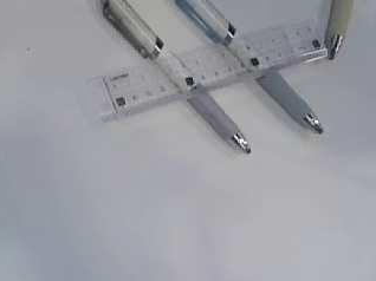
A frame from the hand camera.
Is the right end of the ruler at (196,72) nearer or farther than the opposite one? farther
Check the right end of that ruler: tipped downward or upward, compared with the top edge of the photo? up
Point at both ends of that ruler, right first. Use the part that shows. (324,34) and (86,105)
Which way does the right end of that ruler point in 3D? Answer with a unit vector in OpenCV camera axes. x=0.80, y=-0.24, z=0.54
